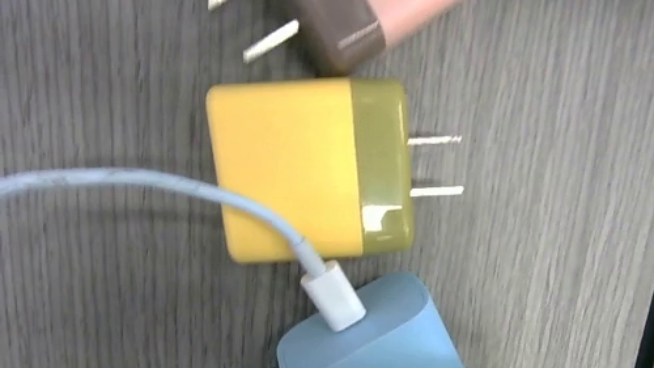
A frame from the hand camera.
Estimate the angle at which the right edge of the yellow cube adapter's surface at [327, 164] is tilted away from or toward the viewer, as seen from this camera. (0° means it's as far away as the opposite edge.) 3 deg away.
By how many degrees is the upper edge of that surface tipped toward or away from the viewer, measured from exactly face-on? 2 deg away.
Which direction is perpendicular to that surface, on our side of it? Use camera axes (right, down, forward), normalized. (0.05, 0.00, -1.00)
